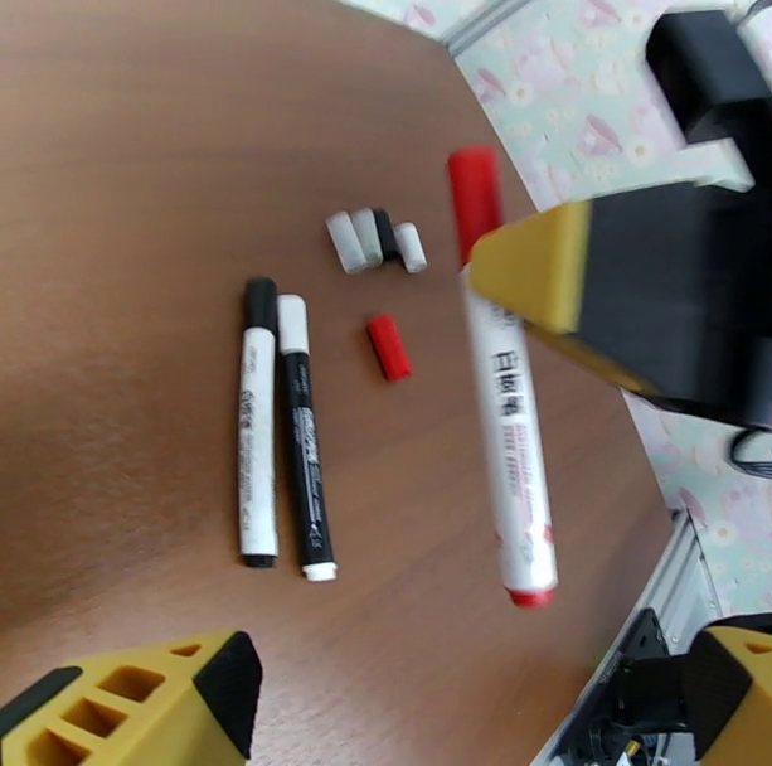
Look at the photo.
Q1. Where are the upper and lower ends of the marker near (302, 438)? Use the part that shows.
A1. (293, 294) and (320, 580)

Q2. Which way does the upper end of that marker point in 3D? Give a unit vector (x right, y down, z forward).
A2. [-0.13, -0.93, 0.36]

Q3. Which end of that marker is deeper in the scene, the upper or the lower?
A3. the upper end

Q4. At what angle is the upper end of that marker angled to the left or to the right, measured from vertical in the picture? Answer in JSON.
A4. {"direction": "left", "degrees": 5}

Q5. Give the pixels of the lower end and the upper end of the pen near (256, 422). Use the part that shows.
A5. (259, 567) and (264, 277)

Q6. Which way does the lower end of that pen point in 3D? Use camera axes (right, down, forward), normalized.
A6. [0.06, 0.91, -0.41]

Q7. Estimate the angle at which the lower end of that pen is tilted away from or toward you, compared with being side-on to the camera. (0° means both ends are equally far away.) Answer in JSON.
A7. {"direction": "toward", "degrees": 22}

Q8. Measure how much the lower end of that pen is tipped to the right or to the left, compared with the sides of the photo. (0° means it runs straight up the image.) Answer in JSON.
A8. {"direction": "left", "degrees": 1}

